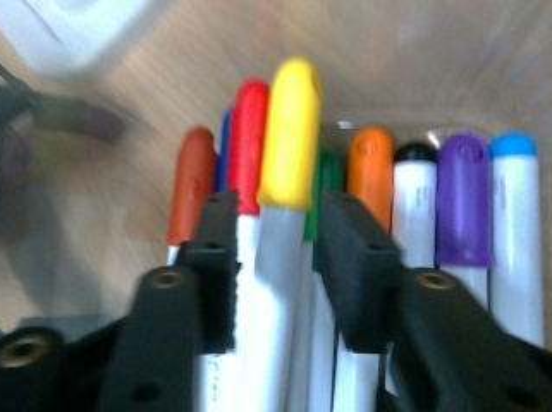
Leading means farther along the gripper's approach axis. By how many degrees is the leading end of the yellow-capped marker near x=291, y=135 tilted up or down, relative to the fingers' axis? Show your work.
Ends: upper x=300, y=57; lower x=283, y=207
Axis, lower to upper (right, down, forward): x=0.11, y=-0.99, z=0.08
Fingers: x=-0.09, y=-0.31, z=0.95
Result: 68 deg up
